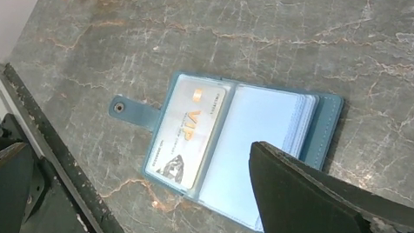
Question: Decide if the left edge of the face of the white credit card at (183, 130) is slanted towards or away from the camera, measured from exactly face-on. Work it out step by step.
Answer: Normal (right, down, forward): (-0.60, -0.27, -0.76)
Result: away

